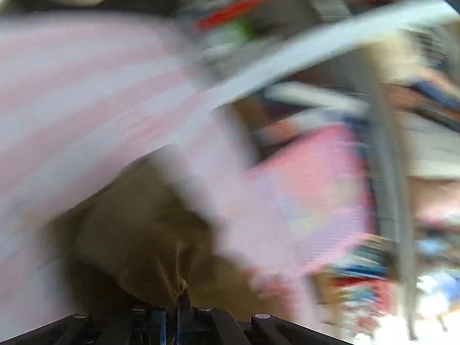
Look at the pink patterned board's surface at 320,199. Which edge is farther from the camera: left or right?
Right
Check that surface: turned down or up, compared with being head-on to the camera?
Down
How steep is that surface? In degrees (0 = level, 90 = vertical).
63 degrees
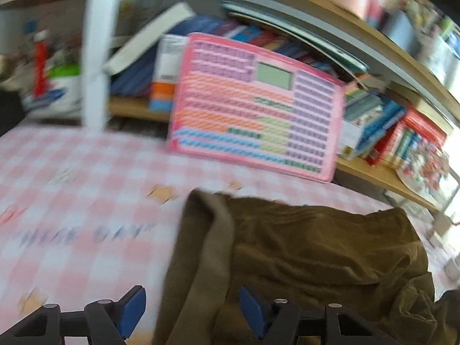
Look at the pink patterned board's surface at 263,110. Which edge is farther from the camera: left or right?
Right
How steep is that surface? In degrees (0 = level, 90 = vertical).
63 degrees
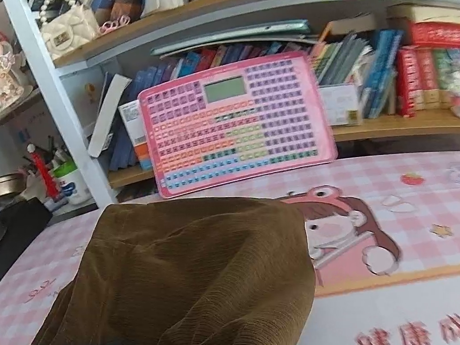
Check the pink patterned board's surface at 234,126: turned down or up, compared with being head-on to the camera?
Up
